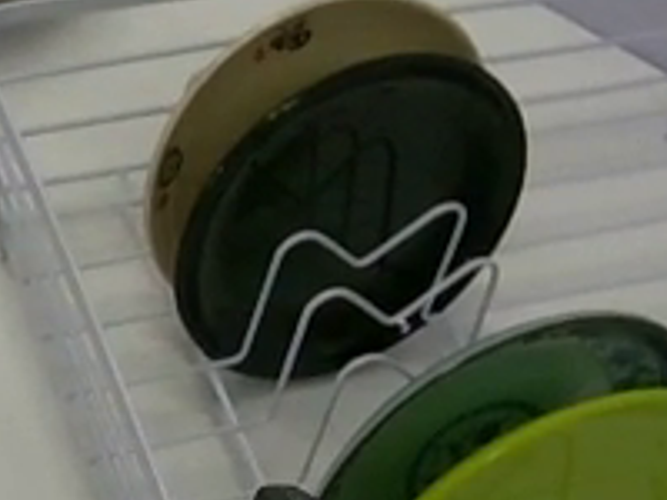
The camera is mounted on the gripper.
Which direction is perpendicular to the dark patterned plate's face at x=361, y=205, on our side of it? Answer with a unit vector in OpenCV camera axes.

(0.42, 0.49, -0.77)

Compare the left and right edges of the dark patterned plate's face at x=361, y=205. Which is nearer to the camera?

Left.

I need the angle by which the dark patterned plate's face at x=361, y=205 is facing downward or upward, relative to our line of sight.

Down by 31 degrees.

